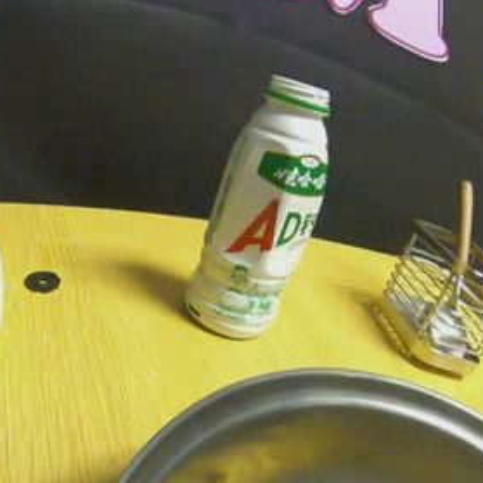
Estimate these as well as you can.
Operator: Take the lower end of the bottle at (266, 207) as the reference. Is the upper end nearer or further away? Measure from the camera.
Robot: Nearer.
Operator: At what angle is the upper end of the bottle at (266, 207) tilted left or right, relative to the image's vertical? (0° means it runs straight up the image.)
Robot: 18° right.
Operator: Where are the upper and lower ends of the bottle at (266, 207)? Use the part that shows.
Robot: (301, 82) and (219, 334)
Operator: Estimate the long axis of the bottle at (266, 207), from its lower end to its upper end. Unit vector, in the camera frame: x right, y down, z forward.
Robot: [0.31, -0.91, -0.26]
